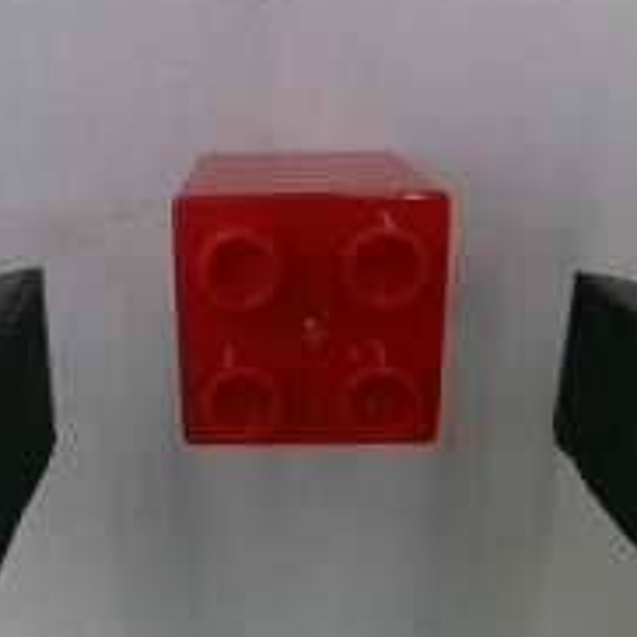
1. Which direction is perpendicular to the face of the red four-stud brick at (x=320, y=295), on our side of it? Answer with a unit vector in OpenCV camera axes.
(0.08, 0.28, -0.96)
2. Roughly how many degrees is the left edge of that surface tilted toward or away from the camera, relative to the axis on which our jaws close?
2 degrees away
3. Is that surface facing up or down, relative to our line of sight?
Down
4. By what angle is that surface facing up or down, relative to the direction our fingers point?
4 degrees up
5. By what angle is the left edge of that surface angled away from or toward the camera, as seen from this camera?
5 degrees toward
